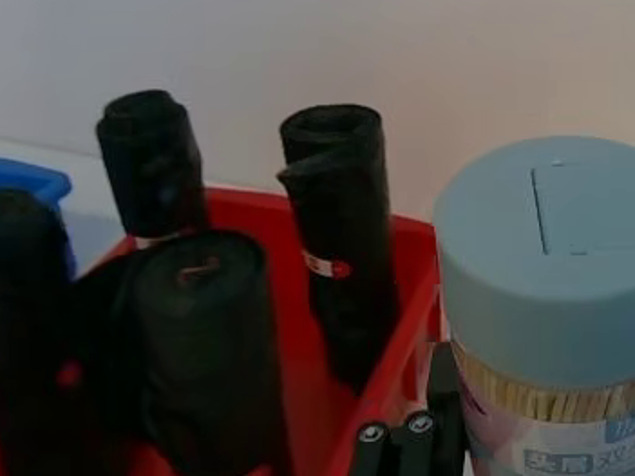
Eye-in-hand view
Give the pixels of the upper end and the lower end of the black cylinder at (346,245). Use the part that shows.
(326,105) and (367,389)

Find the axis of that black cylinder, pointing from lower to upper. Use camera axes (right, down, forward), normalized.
x=-0.14, y=-0.79, z=-0.60

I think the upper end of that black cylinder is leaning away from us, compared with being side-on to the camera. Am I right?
No

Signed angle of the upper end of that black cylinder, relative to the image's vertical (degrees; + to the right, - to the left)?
-8

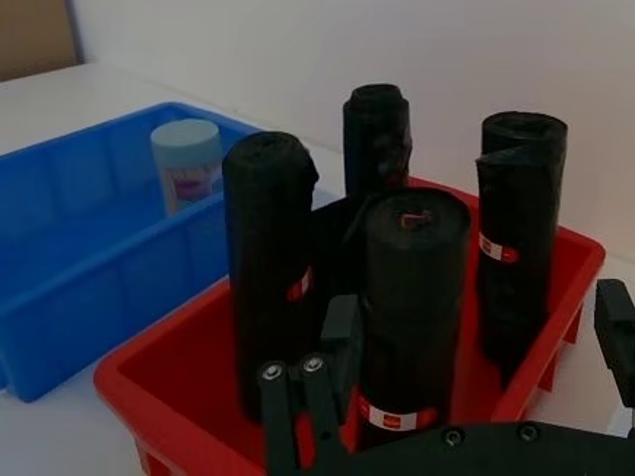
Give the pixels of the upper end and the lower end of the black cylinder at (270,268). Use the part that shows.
(267,133) and (273,415)

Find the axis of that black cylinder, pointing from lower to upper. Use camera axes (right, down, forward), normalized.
x=0.00, y=-0.81, z=-0.59

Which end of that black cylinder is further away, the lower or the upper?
Lower

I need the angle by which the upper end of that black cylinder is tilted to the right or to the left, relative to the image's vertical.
Left by 1 degree

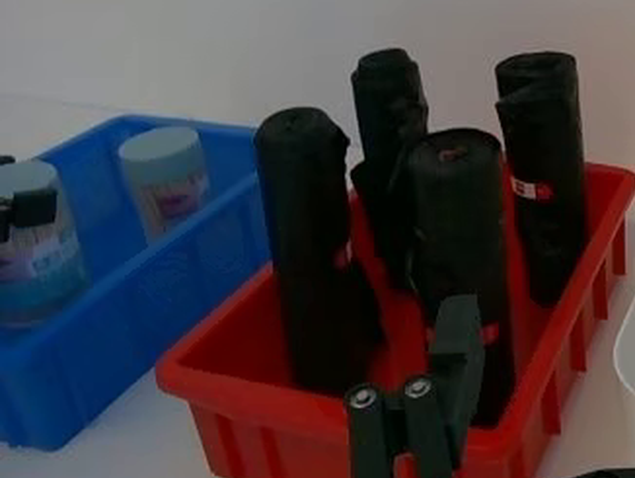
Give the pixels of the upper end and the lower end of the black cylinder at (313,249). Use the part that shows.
(282,110) and (346,393)

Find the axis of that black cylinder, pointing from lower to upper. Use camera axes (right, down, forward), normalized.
x=-0.20, y=-0.81, z=-0.55

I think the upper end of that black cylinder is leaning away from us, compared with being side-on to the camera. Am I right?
No

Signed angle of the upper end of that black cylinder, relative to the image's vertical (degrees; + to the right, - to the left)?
-13

